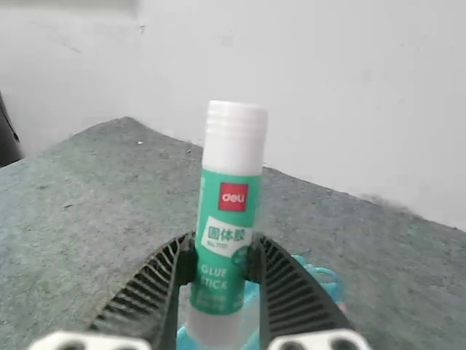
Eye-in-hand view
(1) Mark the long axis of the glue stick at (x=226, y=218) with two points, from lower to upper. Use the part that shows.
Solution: (x=212, y=346) and (x=238, y=102)
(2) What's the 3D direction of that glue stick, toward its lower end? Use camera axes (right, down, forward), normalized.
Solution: [-0.10, 0.98, 0.17]
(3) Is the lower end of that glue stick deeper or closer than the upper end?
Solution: deeper
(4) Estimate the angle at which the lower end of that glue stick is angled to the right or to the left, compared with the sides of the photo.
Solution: 6 deg left
